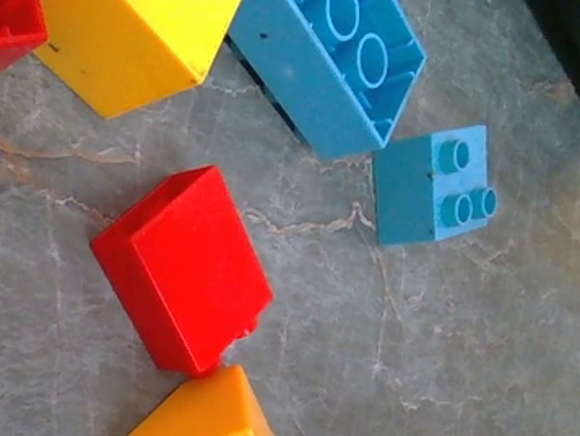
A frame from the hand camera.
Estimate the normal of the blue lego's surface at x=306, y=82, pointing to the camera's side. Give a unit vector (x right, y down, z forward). x=-0.36, y=0.78, z=-0.51
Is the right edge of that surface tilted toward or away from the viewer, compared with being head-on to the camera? Toward
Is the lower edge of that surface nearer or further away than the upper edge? Further away
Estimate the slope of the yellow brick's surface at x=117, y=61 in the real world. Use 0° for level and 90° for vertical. 90°
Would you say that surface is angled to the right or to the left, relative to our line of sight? Left
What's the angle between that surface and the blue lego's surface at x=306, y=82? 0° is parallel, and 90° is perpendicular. 5°
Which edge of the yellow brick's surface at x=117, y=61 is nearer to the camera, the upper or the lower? Upper
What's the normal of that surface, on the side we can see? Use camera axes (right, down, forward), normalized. x=-0.30, y=0.83, z=-0.47
